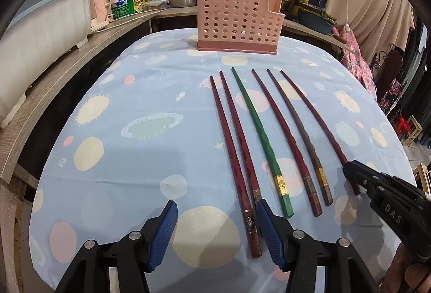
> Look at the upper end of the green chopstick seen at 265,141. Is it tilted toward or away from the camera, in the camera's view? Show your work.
Ends: upper 232,67; lower 289,217
Axis, lower to upper (right, down, forward): [-0.14, -0.80, 0.58]
Result: away
